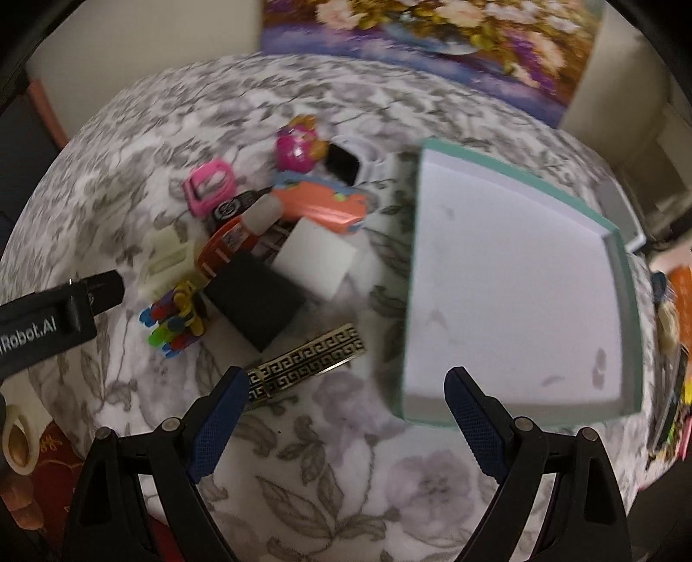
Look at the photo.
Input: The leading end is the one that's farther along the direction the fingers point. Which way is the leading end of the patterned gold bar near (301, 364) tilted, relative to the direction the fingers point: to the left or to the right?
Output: to the right
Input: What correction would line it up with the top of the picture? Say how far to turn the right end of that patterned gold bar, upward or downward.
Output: turn it downward by 26°
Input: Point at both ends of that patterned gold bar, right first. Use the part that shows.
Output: (359, 335) and (243, 392)
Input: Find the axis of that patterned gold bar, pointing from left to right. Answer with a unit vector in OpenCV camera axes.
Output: (0.88, -0.42, 0.21)
